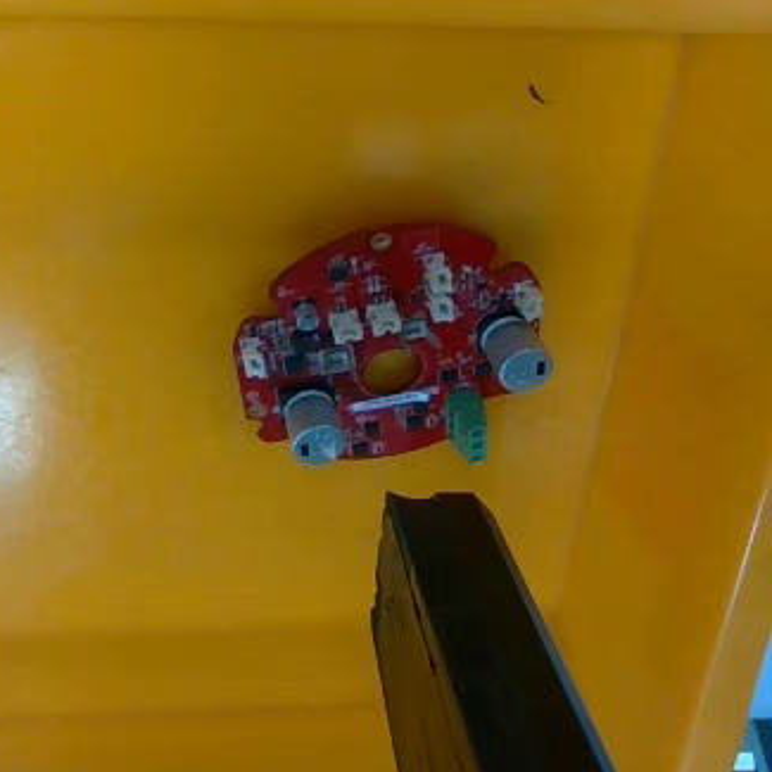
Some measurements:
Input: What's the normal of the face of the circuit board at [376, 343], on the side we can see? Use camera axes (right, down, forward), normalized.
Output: [0.28, 0.70, -0.65]
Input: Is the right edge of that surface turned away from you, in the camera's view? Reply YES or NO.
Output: YES
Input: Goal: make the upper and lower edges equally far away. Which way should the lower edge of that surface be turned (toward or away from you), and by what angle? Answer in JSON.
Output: {"turn": "toward", "degrees": 45}
